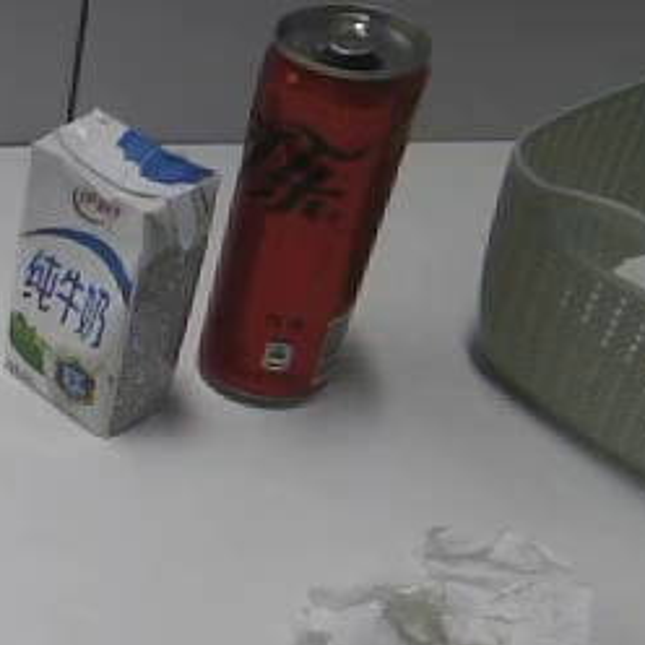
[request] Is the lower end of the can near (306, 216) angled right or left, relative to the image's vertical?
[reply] left
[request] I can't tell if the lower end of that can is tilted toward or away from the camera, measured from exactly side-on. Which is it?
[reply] away from the camera
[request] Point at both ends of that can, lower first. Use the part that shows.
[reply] (249, 403) and (368, 7)
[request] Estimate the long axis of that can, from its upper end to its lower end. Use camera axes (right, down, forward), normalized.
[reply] (-0.23, 0.81, 0.54)
